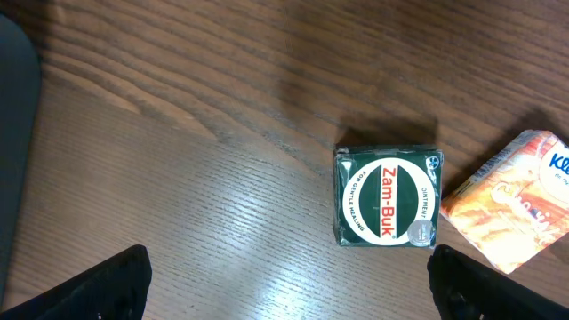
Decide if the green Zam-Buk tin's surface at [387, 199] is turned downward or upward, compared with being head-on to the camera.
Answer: downward
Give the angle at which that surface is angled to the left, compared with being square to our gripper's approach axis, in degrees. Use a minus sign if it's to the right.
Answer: 7
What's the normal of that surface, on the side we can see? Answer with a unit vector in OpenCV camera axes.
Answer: (-0.12, 0.17, -0.98)
